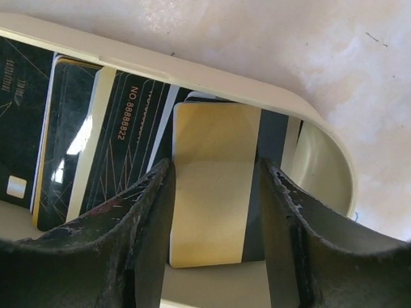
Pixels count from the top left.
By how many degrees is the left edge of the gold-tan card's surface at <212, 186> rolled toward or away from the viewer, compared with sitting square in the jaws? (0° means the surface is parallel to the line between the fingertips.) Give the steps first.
Normal (right, down, forward): (0.06, 0.45, -0.89)
Line between the fingertips: (1.00, 0.01, -0.05)
Result: toward the viewer by 6°

